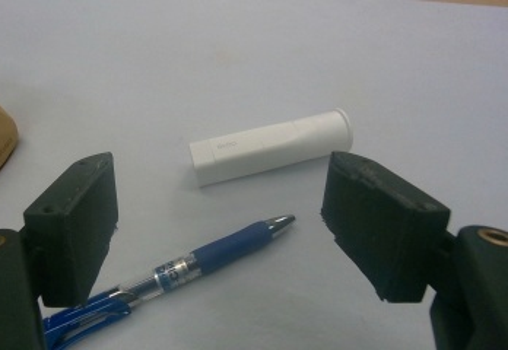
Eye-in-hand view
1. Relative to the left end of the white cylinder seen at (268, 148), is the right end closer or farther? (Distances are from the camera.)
farther
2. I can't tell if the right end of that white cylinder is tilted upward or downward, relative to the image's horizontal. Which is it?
up
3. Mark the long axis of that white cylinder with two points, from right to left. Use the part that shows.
(350, 127) and (194, 167)
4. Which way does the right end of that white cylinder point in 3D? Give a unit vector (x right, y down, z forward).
[0.95, -0.25, 0.18]
